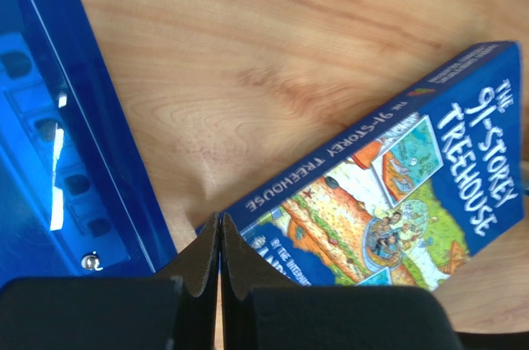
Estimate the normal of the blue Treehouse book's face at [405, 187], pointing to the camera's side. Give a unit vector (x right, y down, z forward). x=0.43, y=0.32, z=-0.85
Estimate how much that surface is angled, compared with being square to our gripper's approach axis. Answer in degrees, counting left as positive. -21
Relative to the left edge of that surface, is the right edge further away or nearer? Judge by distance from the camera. further away
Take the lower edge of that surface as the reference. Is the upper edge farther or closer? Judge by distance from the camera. closer
